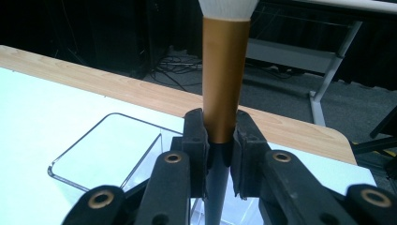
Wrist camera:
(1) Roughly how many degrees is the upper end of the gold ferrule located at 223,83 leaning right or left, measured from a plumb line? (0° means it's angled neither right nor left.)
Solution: left by 6°
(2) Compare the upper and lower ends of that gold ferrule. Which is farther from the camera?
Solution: lower
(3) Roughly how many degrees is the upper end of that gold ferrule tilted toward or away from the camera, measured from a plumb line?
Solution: away by 6°
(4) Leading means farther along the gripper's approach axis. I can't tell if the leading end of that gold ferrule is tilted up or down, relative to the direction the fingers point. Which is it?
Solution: down
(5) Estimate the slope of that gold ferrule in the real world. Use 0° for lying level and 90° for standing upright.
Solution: 81°
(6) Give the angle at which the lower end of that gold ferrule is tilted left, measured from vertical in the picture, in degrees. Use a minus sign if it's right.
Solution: 4
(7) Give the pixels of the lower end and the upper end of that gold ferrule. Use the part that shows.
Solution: 218,143 and 227,17
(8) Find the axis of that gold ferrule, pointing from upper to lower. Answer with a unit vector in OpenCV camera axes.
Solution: [-0.01, 0.85, 0.52]
